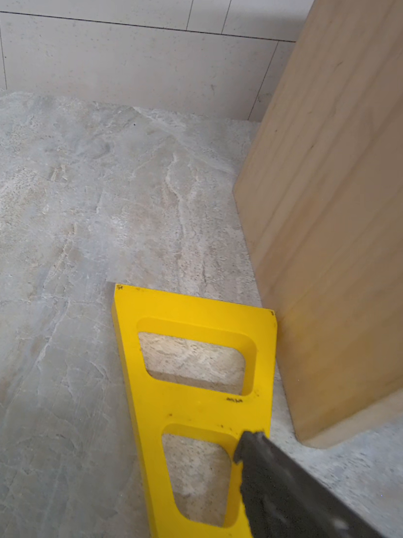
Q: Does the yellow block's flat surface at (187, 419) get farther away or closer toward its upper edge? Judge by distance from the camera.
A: farther away
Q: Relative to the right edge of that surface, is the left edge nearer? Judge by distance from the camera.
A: yes
